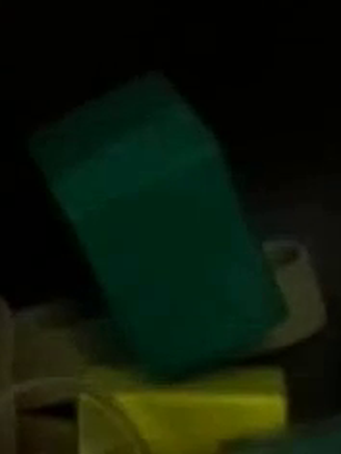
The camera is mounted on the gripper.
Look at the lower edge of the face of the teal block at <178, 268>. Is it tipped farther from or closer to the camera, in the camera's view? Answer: Farther.
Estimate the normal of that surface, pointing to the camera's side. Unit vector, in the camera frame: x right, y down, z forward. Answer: [0.22, 0.36, -0.91]
